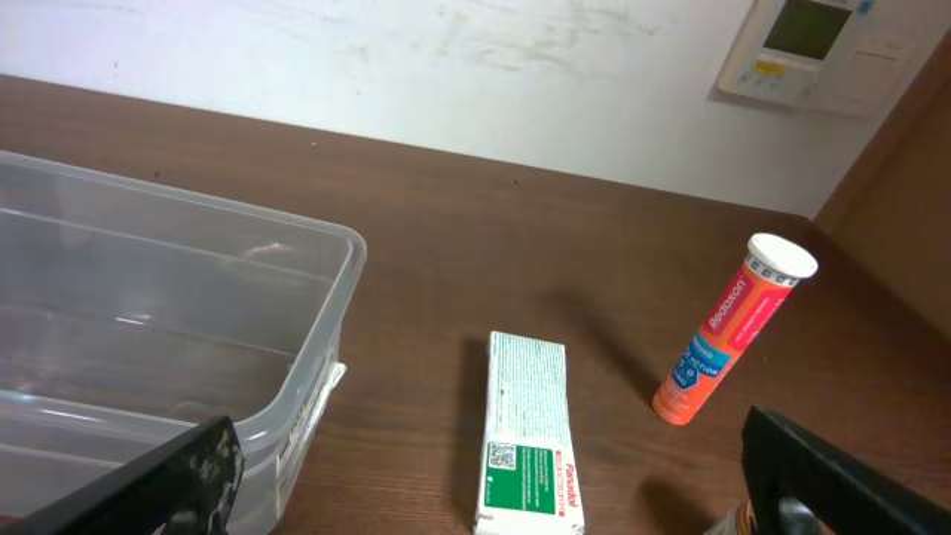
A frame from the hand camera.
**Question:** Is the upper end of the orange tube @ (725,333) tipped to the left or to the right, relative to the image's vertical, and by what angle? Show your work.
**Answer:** Ends: upper (789,242); lower (663,419)
Result: Right by 35 degrees

